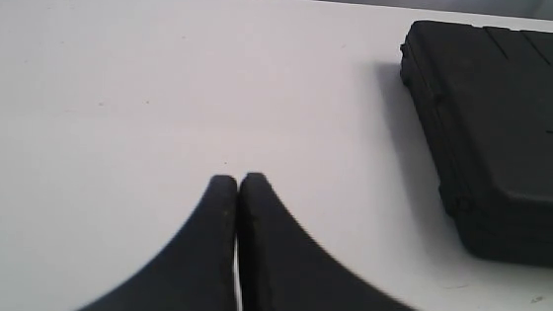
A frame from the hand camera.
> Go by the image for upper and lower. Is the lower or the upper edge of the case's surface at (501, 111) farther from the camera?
upper
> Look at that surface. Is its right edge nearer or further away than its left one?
further away
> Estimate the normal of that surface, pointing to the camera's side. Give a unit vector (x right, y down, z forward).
(0.11, -0.75, -0.65)
